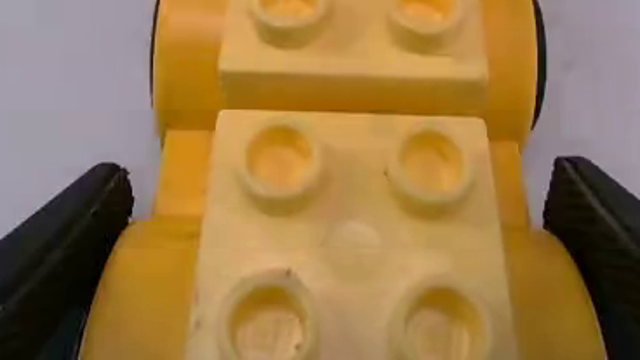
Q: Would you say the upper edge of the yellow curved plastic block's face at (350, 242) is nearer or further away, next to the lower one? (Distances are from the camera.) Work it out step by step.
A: Normal (right, down, forward): x=0.04, y=-0.38, z=-0.92
Result: further away
